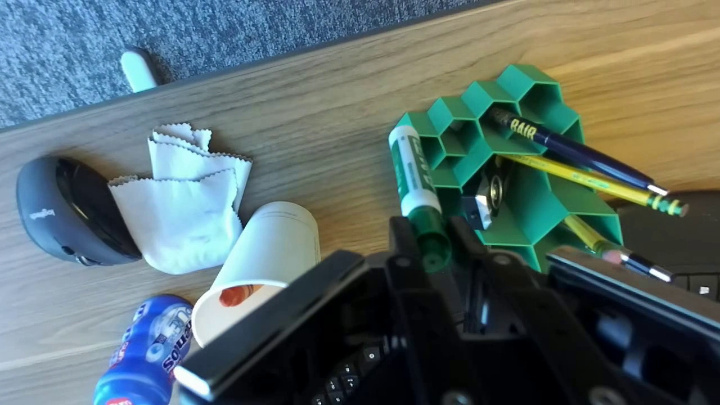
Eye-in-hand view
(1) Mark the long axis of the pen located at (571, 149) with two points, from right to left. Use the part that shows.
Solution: (667, 194) and (489, 111)
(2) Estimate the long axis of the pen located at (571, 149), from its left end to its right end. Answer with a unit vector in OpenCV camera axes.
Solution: x=0.68, y=0.51, z=-0.53
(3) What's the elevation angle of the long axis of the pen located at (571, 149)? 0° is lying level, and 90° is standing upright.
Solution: 47°.
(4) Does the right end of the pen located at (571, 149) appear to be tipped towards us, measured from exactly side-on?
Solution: Yes.
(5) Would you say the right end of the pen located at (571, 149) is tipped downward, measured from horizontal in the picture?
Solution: Yes.
